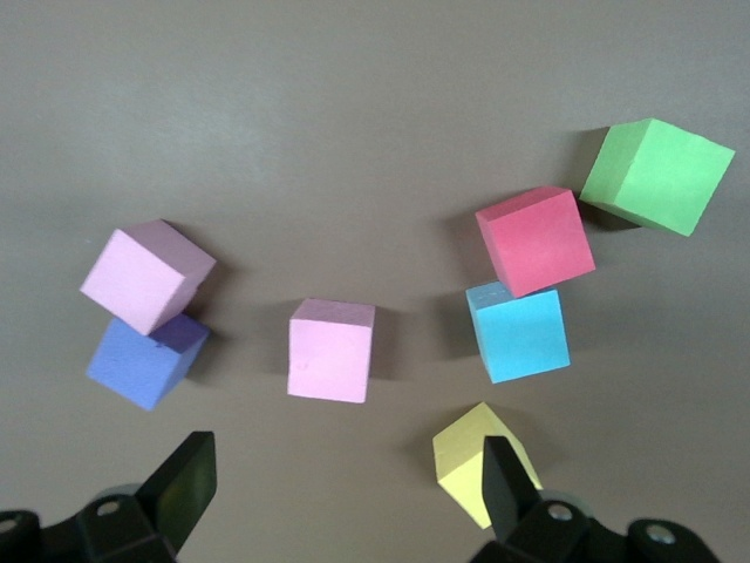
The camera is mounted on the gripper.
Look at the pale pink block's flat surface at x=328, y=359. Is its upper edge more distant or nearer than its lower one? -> nearer
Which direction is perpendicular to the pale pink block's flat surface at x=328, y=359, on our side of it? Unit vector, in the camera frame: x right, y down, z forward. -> (-0.05, 0.23, -0.97)
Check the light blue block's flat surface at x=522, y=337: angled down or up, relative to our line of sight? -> down
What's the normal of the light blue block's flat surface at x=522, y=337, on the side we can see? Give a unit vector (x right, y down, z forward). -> (-0.06, 0.22, -0.97)
